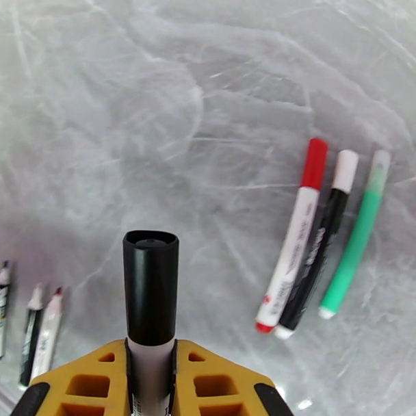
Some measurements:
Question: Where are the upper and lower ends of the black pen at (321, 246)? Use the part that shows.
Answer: (351, 151) and (277, 337)

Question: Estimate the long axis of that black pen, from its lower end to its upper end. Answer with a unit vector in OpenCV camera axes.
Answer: (0.40, -0.92, 0.04)

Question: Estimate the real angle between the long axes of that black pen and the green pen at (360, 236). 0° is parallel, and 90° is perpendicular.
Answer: 2 degrees

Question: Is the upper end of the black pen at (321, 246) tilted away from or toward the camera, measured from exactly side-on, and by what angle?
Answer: 5 degrees away

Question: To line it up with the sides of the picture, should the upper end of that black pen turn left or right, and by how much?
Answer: turn it 22 degrees left

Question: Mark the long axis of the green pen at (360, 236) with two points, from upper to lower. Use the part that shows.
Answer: (384, 150) and (322, 317)

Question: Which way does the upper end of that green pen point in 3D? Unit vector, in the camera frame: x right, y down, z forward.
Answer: (0.43, -0.90, 0.05)

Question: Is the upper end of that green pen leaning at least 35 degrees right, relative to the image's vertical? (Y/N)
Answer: N

